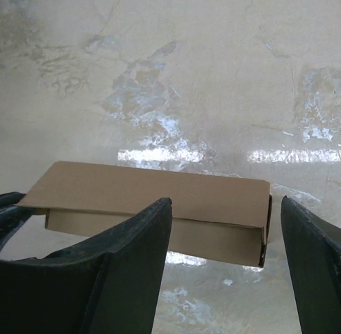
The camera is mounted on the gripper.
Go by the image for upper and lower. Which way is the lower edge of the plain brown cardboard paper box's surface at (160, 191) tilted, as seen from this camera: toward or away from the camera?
toward the camera
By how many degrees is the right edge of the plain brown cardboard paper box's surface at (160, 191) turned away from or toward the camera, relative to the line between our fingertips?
toward the camera by 3°
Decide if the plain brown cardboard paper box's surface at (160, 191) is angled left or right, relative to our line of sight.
left
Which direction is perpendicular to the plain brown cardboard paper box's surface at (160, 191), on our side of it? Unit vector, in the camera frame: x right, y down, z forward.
[-0.21, -0.67, -0.71]
